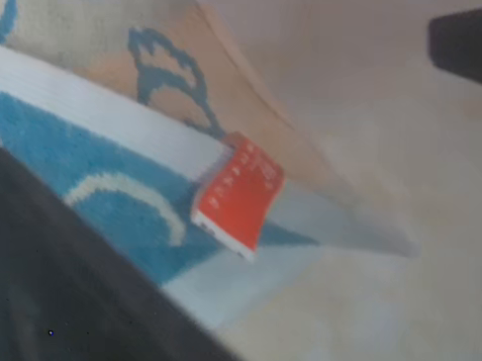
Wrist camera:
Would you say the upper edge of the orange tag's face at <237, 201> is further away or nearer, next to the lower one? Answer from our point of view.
further away
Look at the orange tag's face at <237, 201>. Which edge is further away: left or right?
the right edge
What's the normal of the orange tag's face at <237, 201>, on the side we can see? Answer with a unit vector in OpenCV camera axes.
(0.69, -0.14, -0.71)
